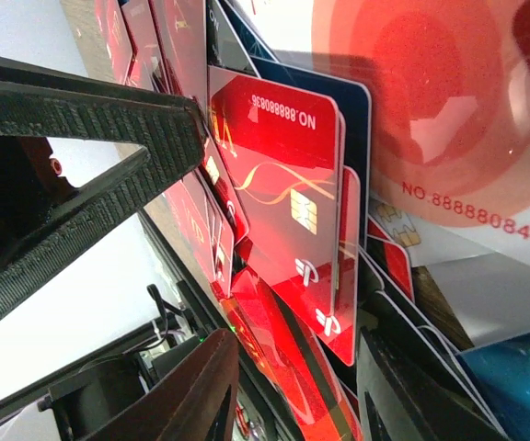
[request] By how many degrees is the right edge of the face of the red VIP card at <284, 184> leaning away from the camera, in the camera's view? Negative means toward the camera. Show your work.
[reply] Normal (right, down, forward): [-0.86, 0.32, -0.40]
Result: -61
